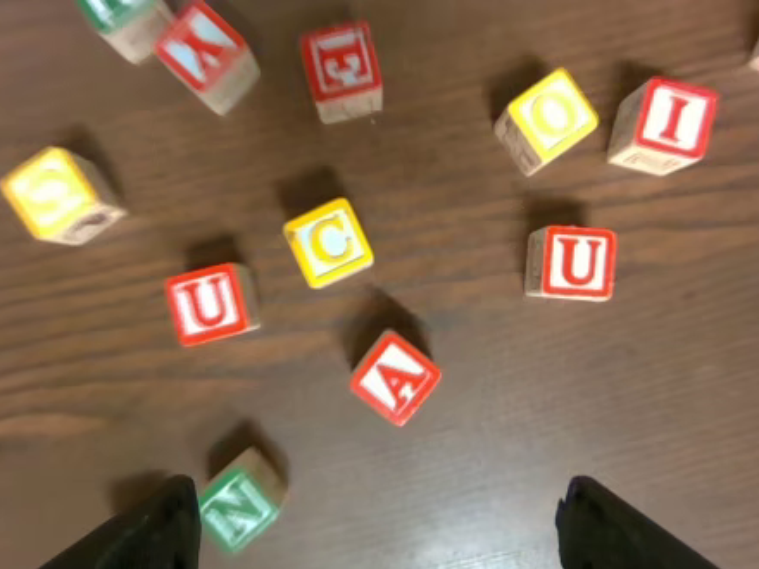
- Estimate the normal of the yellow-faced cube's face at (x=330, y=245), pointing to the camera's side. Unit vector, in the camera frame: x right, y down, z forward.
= [0.00, 0.01, -1.00]
